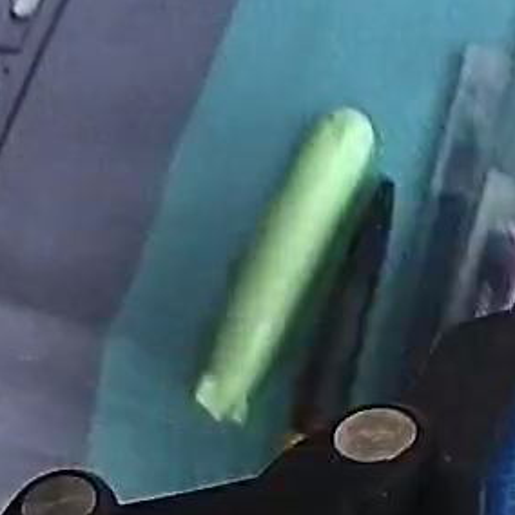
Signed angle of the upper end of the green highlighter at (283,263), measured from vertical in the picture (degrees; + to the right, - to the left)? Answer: 26
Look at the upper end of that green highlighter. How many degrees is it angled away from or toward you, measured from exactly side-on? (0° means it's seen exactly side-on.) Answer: 5° away from me.
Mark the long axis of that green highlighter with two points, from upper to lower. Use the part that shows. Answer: (360,112) and (211,415)
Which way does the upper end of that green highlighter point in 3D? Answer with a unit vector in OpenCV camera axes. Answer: (0.48, -0.88, 0.07)
